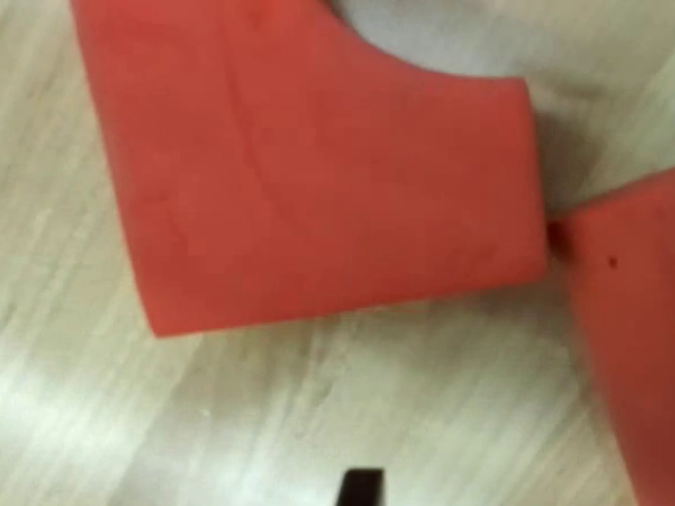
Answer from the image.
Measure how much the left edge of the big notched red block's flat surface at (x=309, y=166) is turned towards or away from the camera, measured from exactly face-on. 10° away
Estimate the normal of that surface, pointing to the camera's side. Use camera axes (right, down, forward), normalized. x=-0.14, y=0.08, z=-0.99
